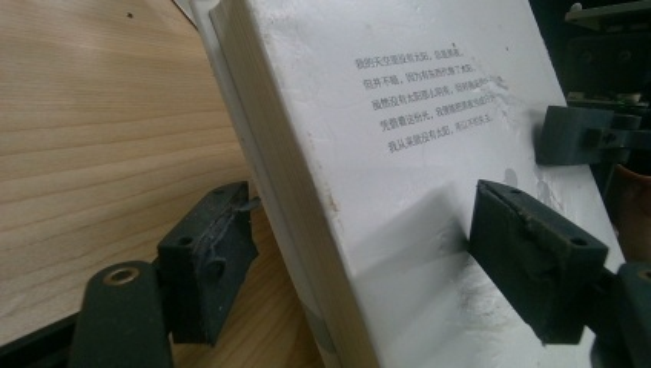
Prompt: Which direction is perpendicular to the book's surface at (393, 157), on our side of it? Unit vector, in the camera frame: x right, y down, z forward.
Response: (0.53, -0.17, -0.83)

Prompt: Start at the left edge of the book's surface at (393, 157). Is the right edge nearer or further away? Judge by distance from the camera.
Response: further away

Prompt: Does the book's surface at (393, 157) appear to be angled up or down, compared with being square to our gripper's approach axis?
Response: up

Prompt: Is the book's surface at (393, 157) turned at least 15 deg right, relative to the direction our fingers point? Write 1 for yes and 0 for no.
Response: 1

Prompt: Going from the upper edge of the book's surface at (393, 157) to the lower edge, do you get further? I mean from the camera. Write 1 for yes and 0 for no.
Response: 0

